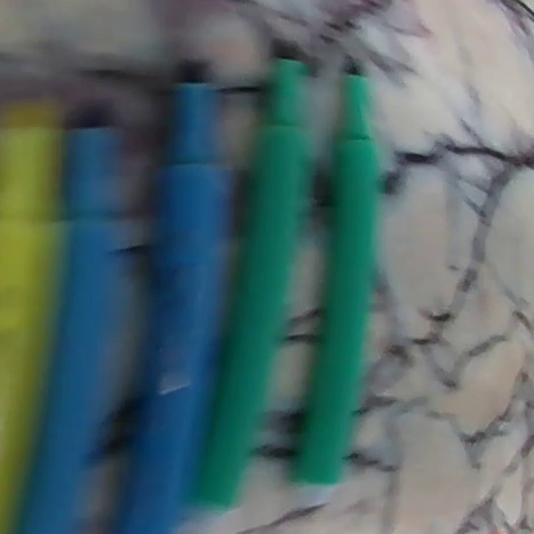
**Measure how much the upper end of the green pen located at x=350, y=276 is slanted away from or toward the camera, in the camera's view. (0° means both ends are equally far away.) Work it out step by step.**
Ends: upper x=351, y=63; lower x=315, y=485
Axis, lower to upper (right, down, forward): [0.07, -0.99, 0.15]
Result: 9° away from the camera

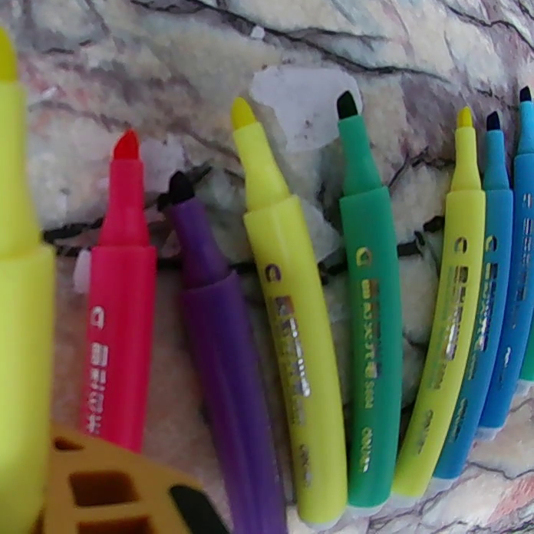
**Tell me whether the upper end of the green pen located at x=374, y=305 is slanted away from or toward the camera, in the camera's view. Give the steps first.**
Ends: upper x=344, y=92; lower x=357, y=514
Axis, lower to upper (right, down, forward): [-0.14, -0.99, -0.09]
Result: toward the camera

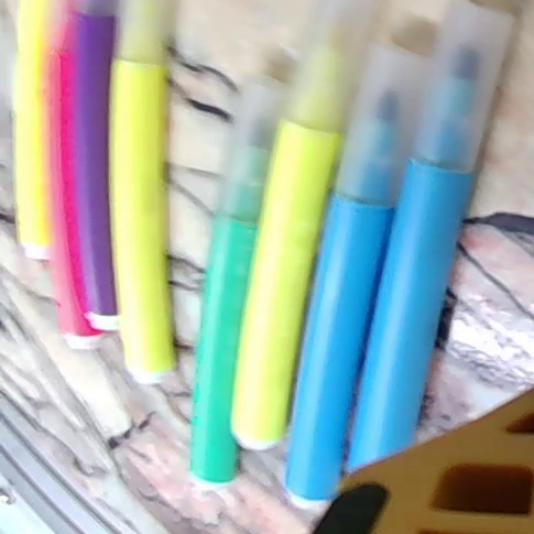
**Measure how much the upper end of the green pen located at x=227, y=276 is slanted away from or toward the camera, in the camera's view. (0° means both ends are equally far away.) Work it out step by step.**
Ends: upper x=270, y=62; lower x=208, y=486
Axis, lower to upper (right, down, forward): [0.21, -0.90, -0.39]
Result: 27° toward the camera

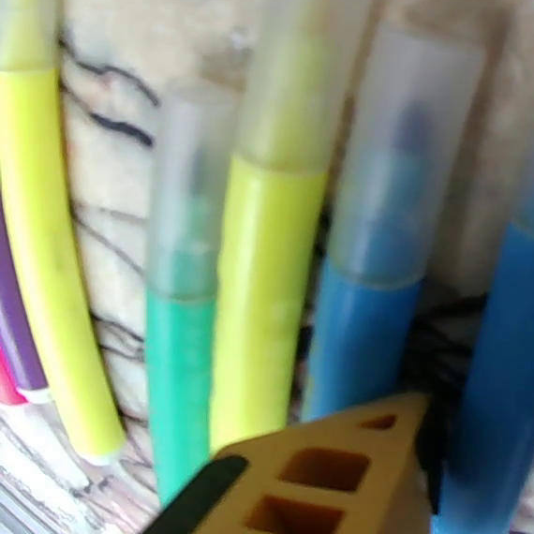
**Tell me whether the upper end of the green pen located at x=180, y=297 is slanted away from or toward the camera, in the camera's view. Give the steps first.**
Ends: upper x=204, y=81; lower x=187, y=507
Axis, lower to upper (right, down, forward): [0.15, -0.87, -0.47]
Result: toward the camera

